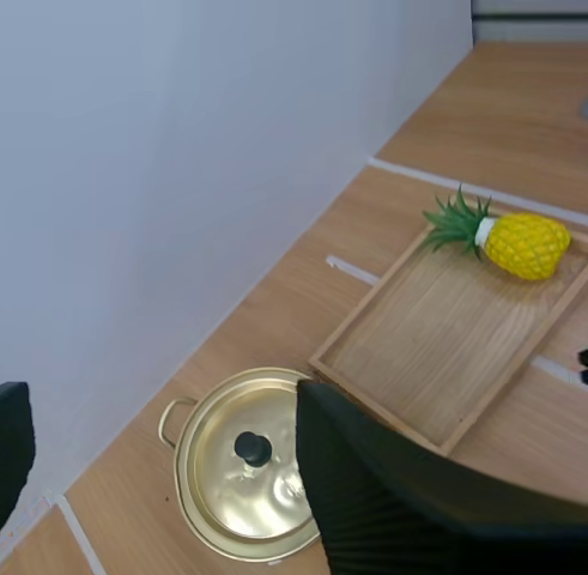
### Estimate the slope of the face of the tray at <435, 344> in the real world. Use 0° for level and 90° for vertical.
0 degrees

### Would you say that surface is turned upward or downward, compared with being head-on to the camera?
Upward

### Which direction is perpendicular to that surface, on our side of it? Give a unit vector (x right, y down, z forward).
(-0.31, -0.55, -0.77)

